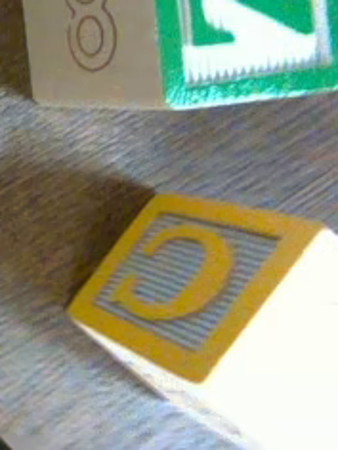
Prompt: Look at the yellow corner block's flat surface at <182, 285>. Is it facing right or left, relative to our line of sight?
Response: left

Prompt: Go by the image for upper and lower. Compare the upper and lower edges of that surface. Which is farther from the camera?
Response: upper

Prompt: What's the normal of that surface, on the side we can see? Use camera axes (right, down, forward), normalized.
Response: x=-0.55, y=-0.57, z=-0.61

